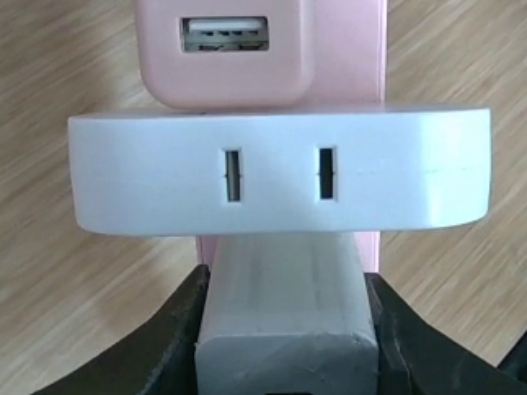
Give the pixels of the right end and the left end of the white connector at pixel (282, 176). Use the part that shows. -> (490, 176) and (70, 177)
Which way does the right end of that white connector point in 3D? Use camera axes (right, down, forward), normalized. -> [1.00, 0.00, -0.05]
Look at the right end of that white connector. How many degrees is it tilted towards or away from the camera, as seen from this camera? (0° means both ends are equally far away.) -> Towards by 1°.
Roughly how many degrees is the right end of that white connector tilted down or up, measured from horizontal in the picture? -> 0°.
